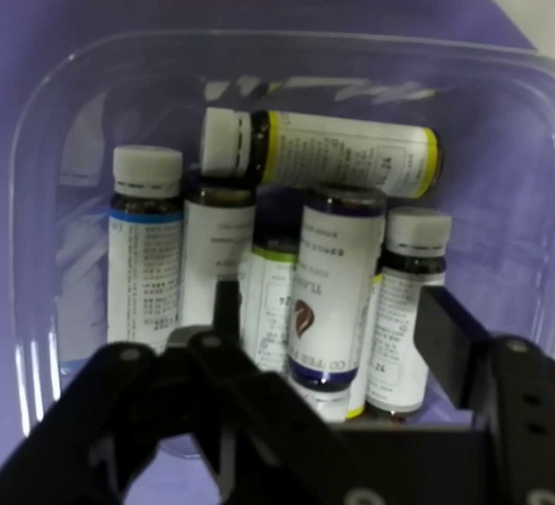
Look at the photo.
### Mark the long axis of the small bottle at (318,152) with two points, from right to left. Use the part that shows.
(442,162) and (201,141)

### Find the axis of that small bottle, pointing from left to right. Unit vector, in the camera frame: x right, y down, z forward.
x=0.98, y=0.07, z=0.17

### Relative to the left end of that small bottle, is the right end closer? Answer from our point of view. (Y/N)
N

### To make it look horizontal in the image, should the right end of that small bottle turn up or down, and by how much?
Turn it up by 5°.

